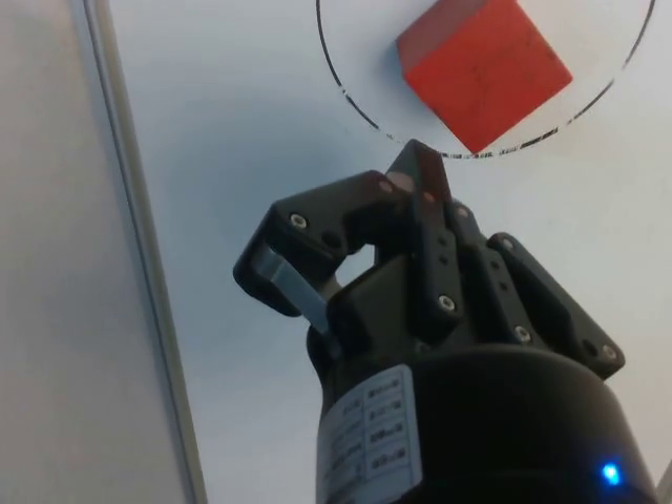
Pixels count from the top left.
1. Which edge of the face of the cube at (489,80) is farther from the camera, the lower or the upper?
Lower
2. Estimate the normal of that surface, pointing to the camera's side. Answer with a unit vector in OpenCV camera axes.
(-0.04, 0.62, -0.79)
